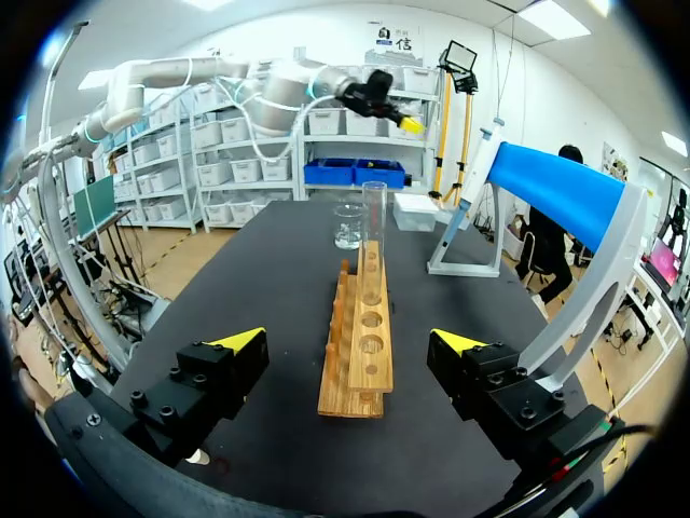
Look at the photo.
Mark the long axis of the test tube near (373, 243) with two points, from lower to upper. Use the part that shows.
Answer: (371, 304) and (375, 181)
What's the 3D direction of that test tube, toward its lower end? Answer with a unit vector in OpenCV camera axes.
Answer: [0.02, 0.87, 0.50]
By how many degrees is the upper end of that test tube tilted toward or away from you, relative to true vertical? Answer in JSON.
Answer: {"direction": "away", "degrees": 2}
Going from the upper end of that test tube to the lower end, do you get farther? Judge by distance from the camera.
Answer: Yes
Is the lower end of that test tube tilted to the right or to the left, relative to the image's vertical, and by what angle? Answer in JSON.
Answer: {"direction": "left", "degrees": 2}
